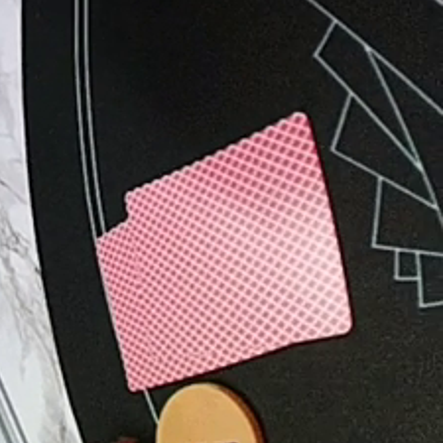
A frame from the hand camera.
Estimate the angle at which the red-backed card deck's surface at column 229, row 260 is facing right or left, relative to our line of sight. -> 42 degrees left.
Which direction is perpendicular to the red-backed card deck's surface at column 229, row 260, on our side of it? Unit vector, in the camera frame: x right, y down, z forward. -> [-0.67, 0.13, -0.73]
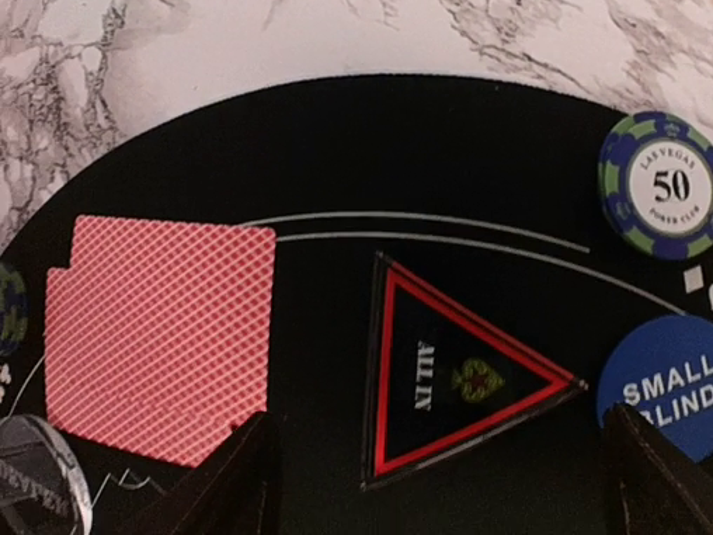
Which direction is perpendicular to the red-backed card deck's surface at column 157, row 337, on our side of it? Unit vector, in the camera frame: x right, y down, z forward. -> [-0.22, -0.08, -0.97]
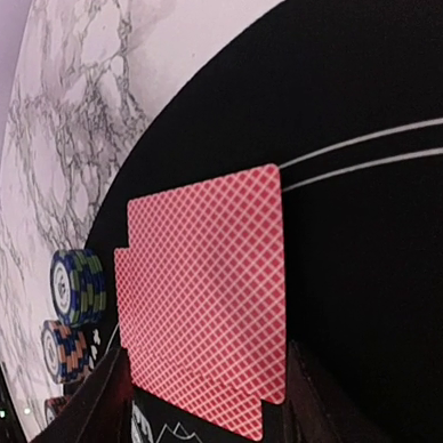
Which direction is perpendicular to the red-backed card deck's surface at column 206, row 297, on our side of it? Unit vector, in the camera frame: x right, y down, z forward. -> [-0.76, 0.05, -0.64]
